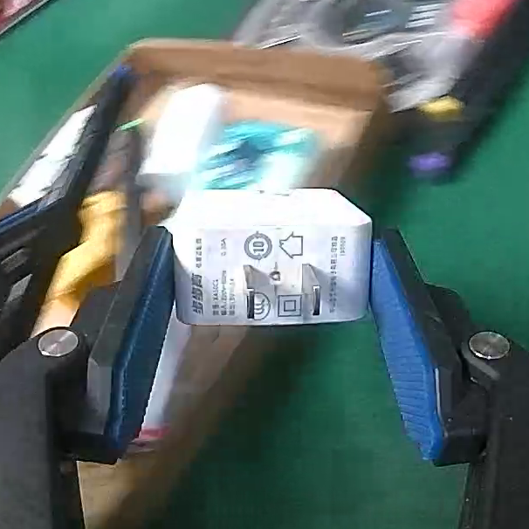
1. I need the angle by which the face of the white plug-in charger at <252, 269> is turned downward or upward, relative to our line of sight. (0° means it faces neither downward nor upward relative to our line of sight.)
1 deg down.
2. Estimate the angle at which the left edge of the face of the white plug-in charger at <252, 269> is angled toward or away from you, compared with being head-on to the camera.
11 deg away.
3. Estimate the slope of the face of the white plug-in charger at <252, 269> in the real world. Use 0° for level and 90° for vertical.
32 deg.
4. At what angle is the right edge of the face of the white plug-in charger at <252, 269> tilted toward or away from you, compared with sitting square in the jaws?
10 deg toward.
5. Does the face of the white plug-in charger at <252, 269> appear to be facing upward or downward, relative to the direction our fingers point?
Up.
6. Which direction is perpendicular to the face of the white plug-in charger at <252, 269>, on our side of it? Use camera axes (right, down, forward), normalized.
(-0.17, 0.01, -0.99)
